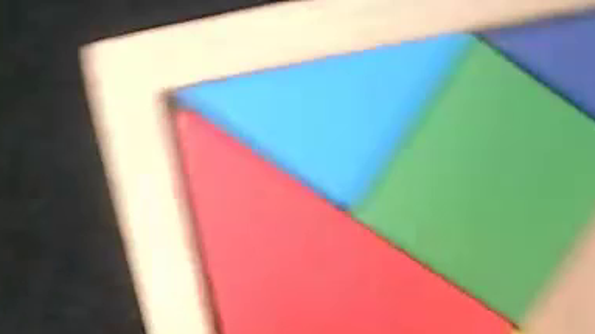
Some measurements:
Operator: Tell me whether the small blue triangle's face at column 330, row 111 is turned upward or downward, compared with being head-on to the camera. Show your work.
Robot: Normal (right, down, forward): (0.06, -0.15, -0.99)
Result: upward
